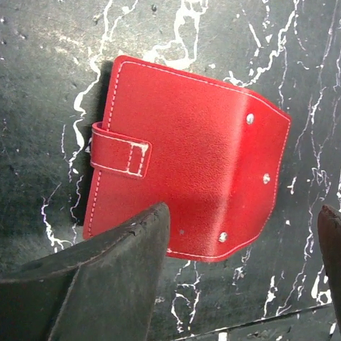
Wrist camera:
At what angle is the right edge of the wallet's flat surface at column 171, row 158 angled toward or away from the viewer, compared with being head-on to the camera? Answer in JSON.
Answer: {"direction": "toward", "degrees": 5}
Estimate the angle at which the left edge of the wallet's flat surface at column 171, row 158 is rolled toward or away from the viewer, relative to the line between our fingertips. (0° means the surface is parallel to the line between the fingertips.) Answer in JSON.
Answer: {"direction": "toward", "degrees": 8}
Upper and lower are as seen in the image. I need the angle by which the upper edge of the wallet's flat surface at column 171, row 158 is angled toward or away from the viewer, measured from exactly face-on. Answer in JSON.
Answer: {"direction": "toward", "degrees": 7}
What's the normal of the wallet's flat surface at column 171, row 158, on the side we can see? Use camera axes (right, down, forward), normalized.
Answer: x=-0.10, y=0.16, z=-0.98
